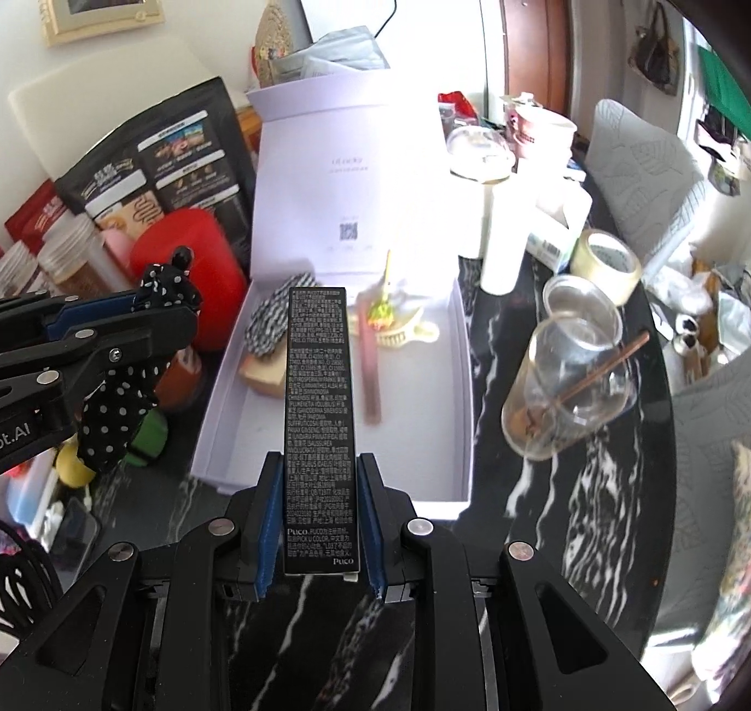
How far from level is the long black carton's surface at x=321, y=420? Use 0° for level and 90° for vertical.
15°

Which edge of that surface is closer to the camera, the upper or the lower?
the lower edge

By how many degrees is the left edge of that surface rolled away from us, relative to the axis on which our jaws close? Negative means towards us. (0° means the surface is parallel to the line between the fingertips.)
-2

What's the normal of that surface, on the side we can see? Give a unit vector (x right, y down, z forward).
(0.18, -0.48, -0.86)

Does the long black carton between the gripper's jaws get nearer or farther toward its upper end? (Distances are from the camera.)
farther

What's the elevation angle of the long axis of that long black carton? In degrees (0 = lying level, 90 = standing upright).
5°

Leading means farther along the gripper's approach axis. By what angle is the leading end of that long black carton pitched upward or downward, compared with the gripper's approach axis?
upward by 50°

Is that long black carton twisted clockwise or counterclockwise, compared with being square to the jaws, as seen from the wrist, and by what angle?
counterclockwise by 1°

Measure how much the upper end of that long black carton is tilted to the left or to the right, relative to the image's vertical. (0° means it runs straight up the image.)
0°

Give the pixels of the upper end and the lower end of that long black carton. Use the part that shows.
x=317, y=287 and x=319, y=579

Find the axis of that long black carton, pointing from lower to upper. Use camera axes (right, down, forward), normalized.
(-0.08, -0.88, 0.47)

